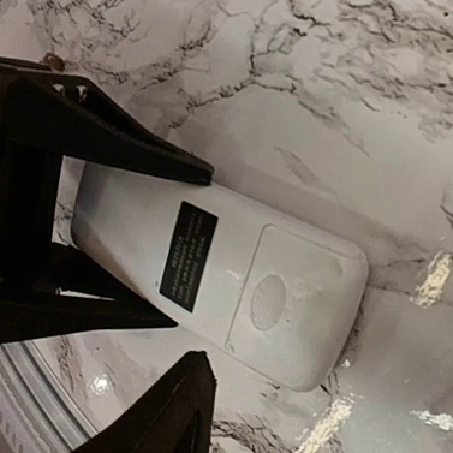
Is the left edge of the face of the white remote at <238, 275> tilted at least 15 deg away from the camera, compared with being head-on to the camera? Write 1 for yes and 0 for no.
1
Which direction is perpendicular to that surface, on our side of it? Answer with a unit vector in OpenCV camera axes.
[-0.56, 0.03, -0.83]
